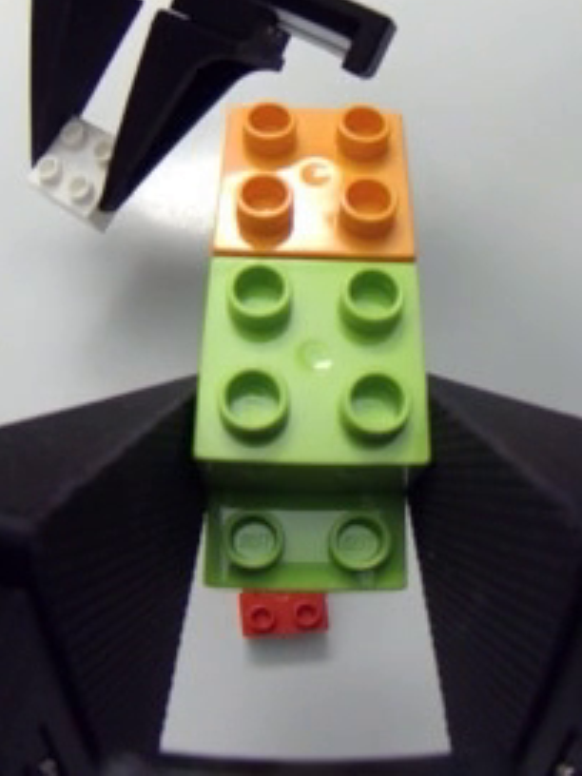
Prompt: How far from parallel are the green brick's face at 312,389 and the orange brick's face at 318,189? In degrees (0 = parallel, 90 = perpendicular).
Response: 4 degrees

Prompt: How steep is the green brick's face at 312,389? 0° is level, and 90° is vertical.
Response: 6 degrees

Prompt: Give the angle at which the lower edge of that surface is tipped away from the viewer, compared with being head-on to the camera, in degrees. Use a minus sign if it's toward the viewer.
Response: -20

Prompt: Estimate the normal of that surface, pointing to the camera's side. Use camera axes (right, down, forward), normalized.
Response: (-0.02, -0.35, -0.94)

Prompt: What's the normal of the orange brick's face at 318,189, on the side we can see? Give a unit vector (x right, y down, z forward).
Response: (-0.03, -0.28, -0.96)

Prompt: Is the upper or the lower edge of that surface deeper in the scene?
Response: upper

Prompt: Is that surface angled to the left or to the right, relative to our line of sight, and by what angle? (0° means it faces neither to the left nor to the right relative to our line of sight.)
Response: 0 degrees

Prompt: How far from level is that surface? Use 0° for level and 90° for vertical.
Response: 3 degrees

